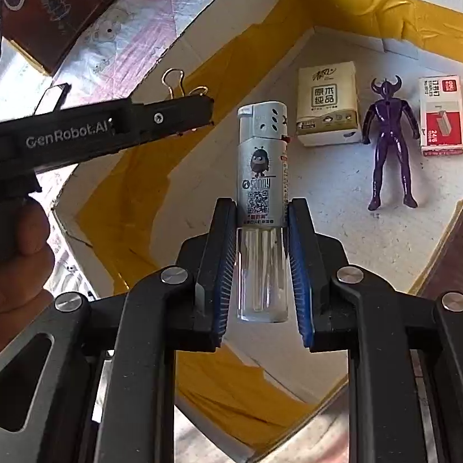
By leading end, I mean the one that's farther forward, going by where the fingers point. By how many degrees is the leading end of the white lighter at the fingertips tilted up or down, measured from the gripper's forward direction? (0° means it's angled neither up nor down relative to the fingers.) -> Up by 58 degrees.
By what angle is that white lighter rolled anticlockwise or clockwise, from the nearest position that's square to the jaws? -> Clockwise by 1 degree.
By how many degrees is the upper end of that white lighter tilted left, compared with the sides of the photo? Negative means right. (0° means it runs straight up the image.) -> -1
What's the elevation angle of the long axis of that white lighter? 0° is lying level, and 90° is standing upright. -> 16 degrees.
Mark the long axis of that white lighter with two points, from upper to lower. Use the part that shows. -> (264, 101) and (260, 322)
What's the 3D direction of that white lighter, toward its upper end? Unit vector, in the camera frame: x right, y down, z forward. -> [0.03, -1.00, -0.03]
